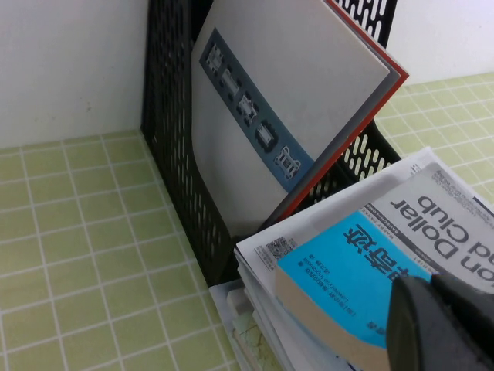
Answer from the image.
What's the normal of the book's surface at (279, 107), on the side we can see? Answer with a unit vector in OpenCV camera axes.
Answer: x=-0.75, y=0.08, z=-0.66
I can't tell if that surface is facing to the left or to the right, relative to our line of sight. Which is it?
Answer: left
